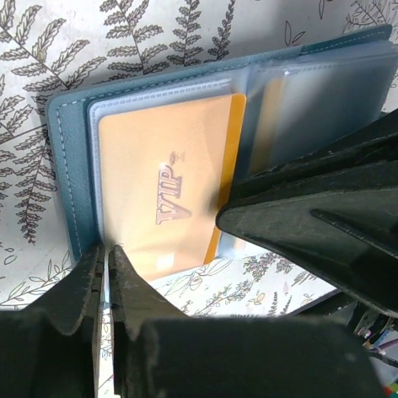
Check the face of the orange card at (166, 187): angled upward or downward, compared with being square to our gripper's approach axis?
Upward
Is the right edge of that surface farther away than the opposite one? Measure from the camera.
Yes
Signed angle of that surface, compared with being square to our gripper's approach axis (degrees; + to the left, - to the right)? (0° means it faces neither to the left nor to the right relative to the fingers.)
-20
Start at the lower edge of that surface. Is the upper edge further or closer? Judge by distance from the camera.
Closer
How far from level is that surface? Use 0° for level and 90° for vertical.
10°
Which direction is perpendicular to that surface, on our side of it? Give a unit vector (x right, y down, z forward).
(0.51, 0.52, -0.68)
